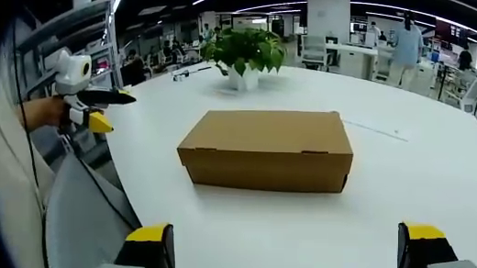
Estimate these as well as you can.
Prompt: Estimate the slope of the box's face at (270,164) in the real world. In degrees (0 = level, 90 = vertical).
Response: 87°

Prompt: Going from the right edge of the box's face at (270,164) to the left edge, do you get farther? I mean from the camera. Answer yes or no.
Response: yes

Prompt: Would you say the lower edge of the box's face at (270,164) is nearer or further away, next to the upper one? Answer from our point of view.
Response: further away

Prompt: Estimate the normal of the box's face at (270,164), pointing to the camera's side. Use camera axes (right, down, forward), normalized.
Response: x=-0.27, y=0.55, z=-0.79

